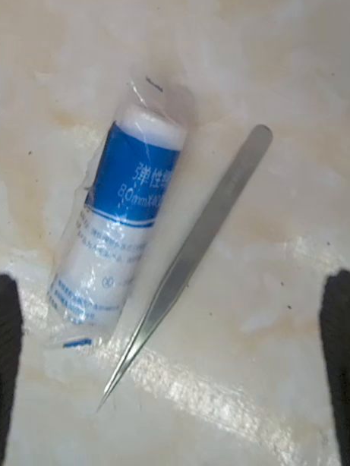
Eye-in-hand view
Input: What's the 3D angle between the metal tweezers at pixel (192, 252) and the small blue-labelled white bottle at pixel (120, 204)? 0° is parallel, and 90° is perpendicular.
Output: 13 deg
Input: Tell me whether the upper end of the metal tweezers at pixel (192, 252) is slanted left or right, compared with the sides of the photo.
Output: right
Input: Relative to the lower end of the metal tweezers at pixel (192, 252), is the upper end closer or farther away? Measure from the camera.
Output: closer
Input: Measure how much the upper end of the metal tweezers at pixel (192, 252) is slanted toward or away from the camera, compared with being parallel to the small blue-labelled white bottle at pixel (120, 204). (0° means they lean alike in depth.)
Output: 2 deg toward the camera
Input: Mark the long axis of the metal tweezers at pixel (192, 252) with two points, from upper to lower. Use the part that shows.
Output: (266, 126) and (104, 401)
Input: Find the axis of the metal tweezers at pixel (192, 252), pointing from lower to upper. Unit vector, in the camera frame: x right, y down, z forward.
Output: x=0.55, y=-0.80, z=-0.24
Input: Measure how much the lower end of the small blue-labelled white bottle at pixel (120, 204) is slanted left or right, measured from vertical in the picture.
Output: 19 deg left
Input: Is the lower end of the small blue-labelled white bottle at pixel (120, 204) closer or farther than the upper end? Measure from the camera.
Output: farther
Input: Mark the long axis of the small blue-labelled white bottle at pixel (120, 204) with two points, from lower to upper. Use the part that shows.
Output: (70, 348) and (162, 82)
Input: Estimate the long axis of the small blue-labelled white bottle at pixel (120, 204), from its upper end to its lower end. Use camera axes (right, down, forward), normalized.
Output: x=-0.35, y=0.91, z=0.21
